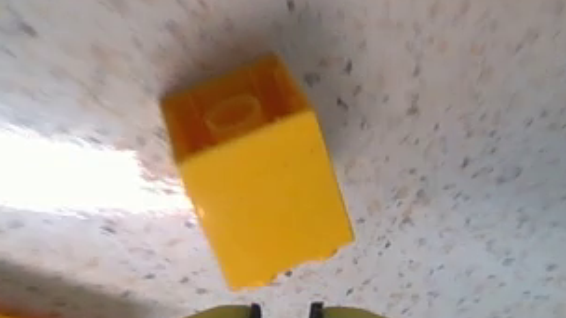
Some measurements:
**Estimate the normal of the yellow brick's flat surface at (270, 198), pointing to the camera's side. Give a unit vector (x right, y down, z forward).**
[0.26, 0.46, -0.85]

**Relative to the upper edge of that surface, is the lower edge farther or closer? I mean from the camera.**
Farther

